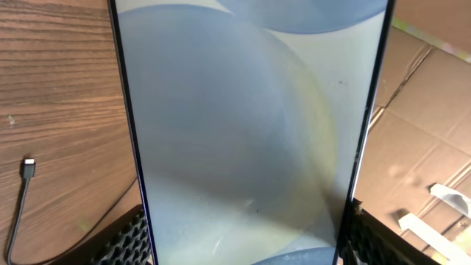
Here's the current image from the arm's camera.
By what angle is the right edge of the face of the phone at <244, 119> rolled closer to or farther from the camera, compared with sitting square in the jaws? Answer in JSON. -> {"direction": "closer", "degrees": 1}
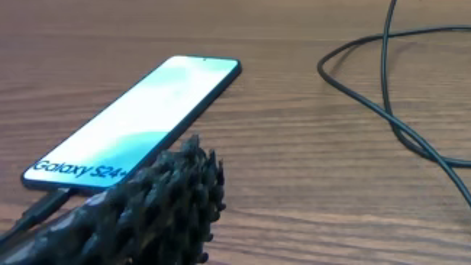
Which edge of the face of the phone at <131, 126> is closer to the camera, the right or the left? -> right
